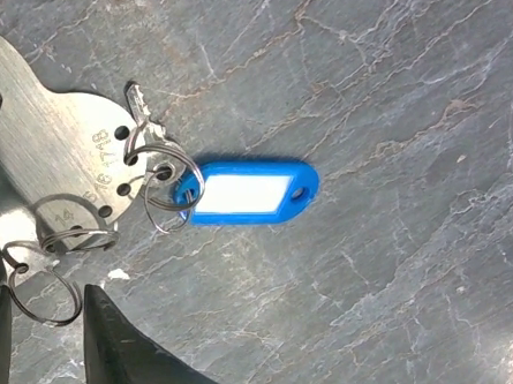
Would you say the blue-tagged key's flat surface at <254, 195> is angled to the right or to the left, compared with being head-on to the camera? To the right.
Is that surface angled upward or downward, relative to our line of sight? Downward.
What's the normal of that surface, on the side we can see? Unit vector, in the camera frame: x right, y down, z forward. x=0.51, y=0.52, z=-0.69
